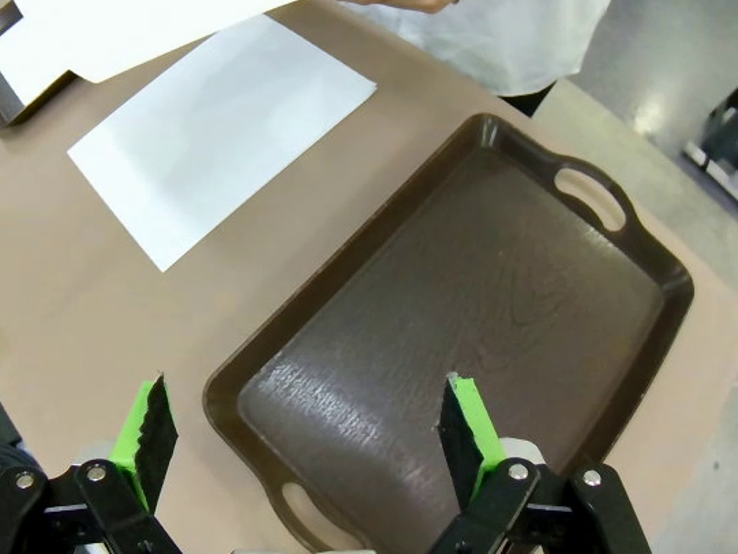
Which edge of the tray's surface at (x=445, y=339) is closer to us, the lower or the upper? Lower
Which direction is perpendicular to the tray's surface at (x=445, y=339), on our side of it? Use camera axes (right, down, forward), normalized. (0.03, -0.33, -0.94)
